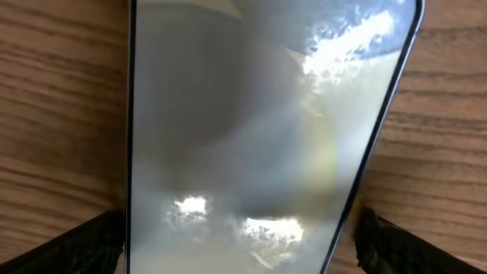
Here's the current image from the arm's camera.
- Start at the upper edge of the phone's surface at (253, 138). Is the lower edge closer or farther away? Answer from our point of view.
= farther away
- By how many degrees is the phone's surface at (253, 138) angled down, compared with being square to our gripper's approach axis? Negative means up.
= -7
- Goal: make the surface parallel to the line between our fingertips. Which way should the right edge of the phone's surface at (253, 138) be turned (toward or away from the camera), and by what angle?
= turn it away from the camera by 1°
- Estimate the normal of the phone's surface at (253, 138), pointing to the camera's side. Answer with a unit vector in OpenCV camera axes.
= (-0.03, 0.32, -0.95)
